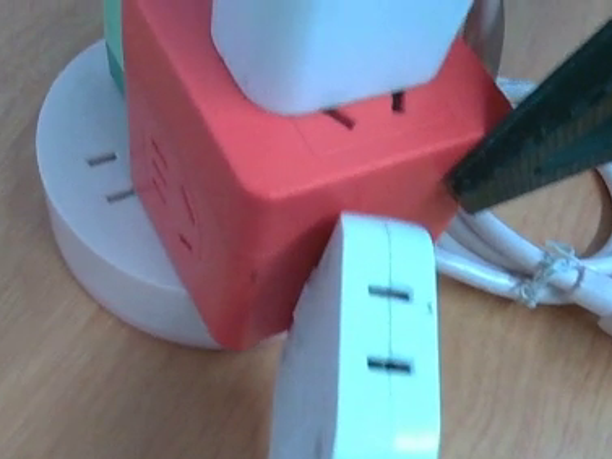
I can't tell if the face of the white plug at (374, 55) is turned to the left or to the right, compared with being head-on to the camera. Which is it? right
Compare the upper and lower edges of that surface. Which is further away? lower
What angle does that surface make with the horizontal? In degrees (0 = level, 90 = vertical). 90°
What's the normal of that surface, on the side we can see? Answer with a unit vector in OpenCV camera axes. x=0.46, y=0.77, z=-0.45
